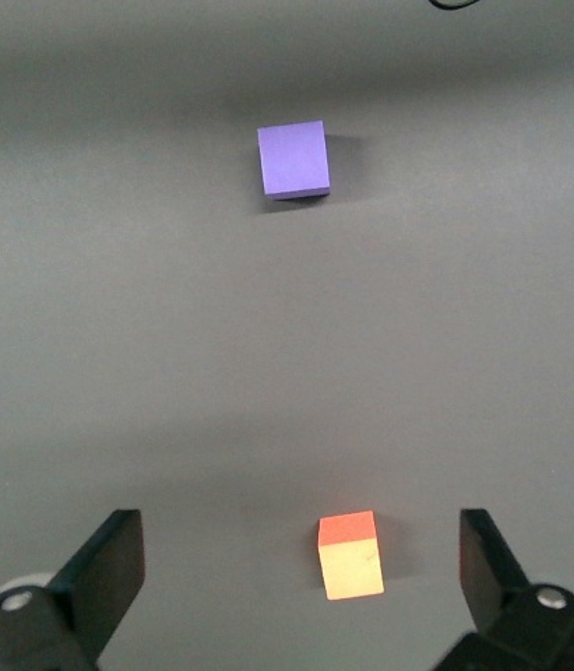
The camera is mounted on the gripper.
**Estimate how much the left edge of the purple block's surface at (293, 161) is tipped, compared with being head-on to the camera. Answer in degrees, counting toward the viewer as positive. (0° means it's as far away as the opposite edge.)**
-9

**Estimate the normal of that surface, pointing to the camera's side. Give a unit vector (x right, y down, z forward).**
(-0.16, 0.25, -0.96)

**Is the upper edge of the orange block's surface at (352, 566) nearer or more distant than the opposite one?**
Nearer

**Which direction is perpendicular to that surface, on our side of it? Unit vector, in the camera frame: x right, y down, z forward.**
(-0.13, 0.18, -0.98)

